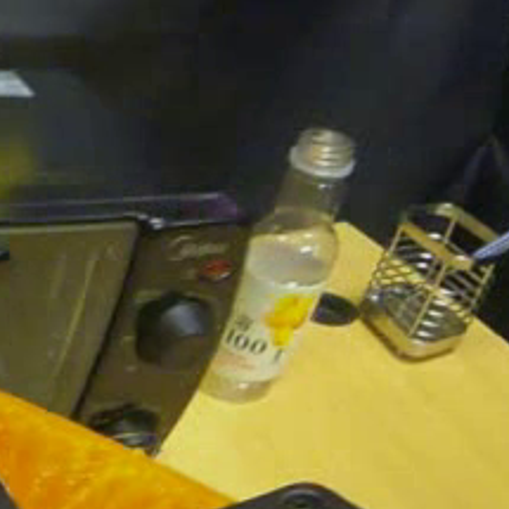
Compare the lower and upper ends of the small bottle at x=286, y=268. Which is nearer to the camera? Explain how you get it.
Ends: lower x=228, y=403; upper x=327, y=129
Axis, upper to lower (right, down, forward): [-0.27, 0.93, 0.23]
Result: upper
